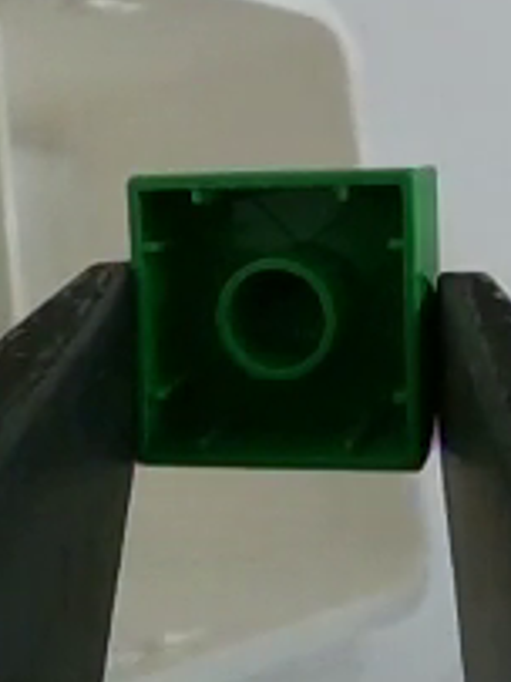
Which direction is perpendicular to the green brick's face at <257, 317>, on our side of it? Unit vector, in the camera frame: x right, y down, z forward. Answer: (-0.18, -0.02, -0.98)
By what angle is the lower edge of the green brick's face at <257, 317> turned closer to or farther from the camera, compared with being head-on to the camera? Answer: Closer to the camera by 2°
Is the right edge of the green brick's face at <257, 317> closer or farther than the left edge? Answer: Closer
